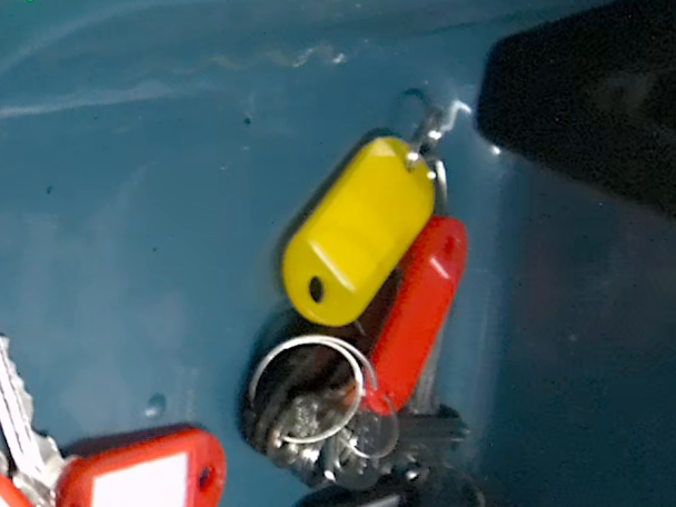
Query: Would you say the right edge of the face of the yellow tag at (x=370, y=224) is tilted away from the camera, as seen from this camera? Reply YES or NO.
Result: YES
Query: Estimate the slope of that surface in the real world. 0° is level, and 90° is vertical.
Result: 13°.
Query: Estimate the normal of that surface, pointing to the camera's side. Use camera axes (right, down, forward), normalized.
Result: [0.79, -0.02, -0.61]
